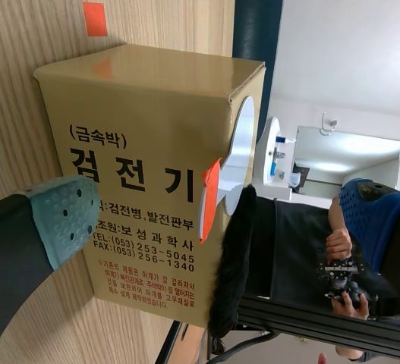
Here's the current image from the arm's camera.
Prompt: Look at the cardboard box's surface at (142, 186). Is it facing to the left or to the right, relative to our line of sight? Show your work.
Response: Normal (right, down, forward): [-0.36, 0.49, -0.80]
Result: left

